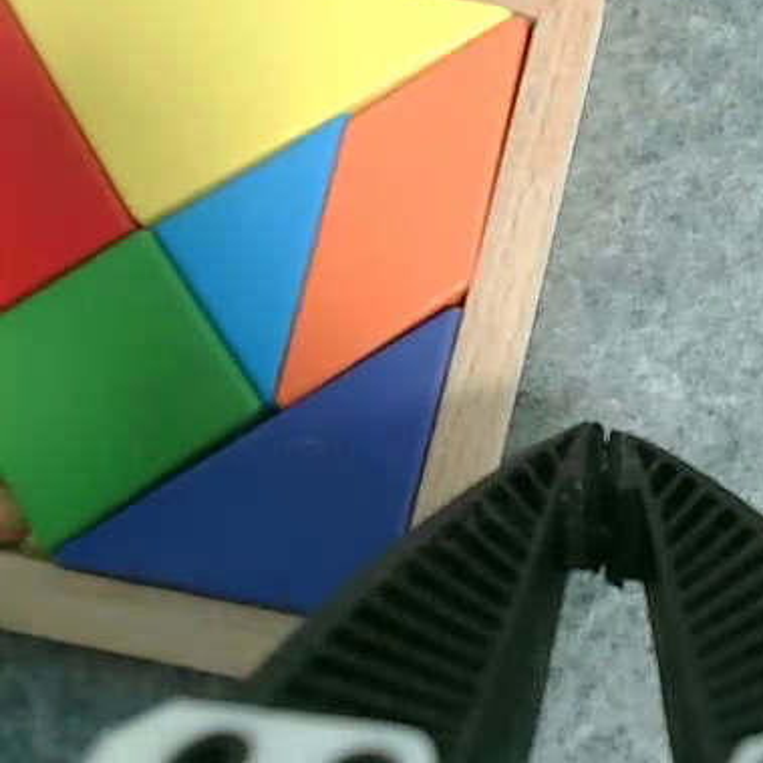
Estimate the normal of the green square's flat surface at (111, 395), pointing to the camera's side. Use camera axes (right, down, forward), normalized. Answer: (-0.24, -0.14, -0.96)
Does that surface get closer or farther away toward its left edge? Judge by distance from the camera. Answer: Farther away.
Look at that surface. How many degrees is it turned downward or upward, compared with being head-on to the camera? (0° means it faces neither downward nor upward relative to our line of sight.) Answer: 9° up.
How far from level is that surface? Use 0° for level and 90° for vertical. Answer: 1°.
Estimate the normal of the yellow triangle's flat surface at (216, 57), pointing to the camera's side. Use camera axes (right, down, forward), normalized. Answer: (-0.22, -0.17, -0.96)
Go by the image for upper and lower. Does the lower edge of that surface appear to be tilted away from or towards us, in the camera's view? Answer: Towards.
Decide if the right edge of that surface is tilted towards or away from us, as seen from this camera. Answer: Towards.
